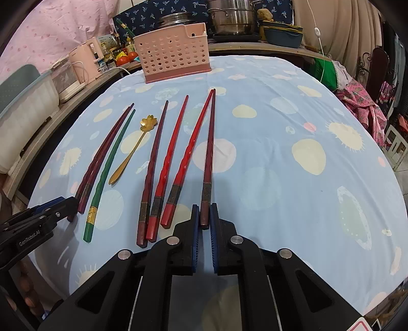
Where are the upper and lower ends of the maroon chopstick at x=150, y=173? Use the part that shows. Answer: x=167, y=100 and x=141, y=247
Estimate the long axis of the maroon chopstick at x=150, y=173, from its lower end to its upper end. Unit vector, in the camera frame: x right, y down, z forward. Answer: x=-0.06, y=-0.75, z=0.65
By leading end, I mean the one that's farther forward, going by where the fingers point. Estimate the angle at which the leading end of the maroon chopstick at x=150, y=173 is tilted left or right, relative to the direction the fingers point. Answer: 5 degrees left
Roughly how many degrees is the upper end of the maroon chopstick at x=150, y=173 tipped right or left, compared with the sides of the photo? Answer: 10 degrees right
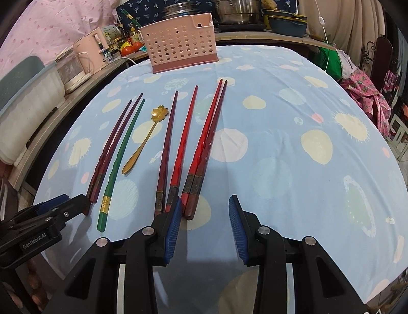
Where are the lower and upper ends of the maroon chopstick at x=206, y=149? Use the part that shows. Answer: x=187, y=219 and x=226, y=80
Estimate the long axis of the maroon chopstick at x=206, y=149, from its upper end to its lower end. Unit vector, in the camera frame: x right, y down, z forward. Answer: x=-0.22, y=0.77, z=-0.59
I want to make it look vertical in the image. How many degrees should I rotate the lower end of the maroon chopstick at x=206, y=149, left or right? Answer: turn it 16 degrees right
